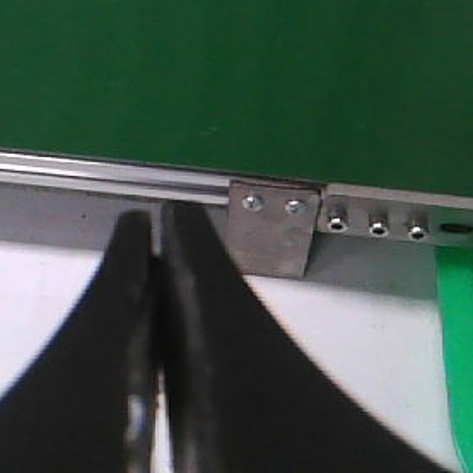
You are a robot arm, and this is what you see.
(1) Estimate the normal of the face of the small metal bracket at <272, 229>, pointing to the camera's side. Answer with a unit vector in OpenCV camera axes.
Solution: [-0.08, 0.88, -0.46]
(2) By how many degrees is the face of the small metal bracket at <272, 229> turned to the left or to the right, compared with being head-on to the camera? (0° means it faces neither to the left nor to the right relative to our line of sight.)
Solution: left by 6°
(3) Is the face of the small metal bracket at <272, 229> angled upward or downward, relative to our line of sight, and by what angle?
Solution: down by 62°
